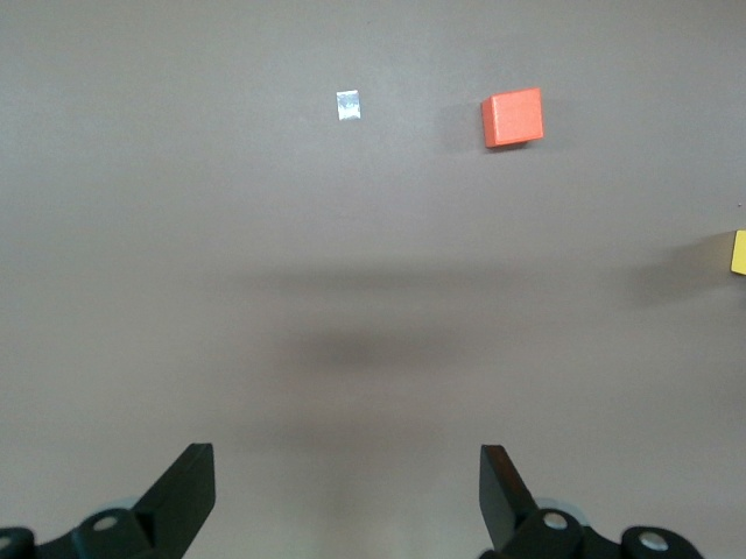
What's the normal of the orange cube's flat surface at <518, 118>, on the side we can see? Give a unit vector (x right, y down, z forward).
(-0.06, 0.20, -0.98)
